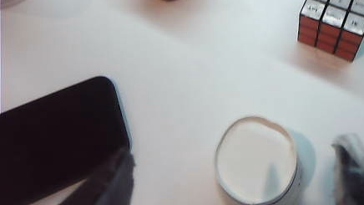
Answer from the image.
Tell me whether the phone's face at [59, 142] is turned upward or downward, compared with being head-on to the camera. Up.
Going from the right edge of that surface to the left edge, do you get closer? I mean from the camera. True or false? False.
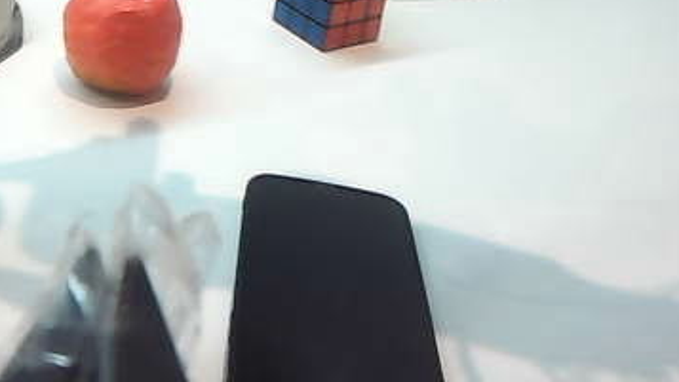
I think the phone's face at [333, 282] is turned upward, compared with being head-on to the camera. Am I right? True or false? True.
